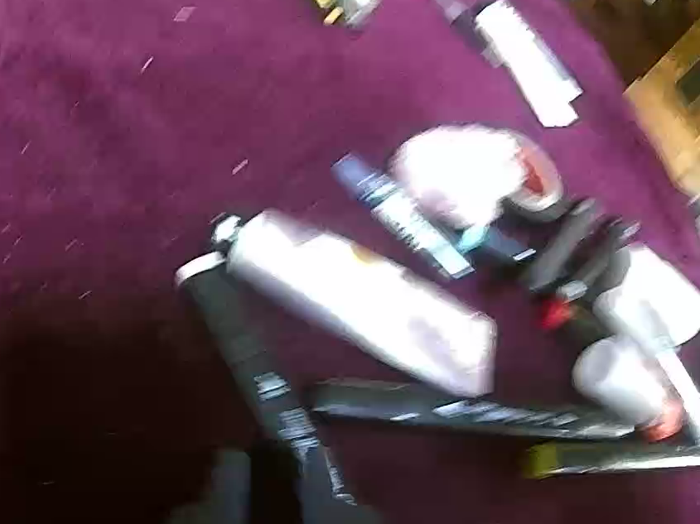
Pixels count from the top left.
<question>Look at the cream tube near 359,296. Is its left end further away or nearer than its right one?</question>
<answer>Nearer.</answer>
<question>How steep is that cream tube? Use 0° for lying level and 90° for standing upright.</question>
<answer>8°.</answer>
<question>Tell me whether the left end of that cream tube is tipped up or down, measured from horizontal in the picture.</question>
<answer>Up.</answer>
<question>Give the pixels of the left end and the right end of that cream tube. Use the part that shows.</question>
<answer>218,221 and 497,376</answer>
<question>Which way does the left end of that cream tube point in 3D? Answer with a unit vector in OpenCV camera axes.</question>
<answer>[-0.83, -0.47, -0.30]</answer>
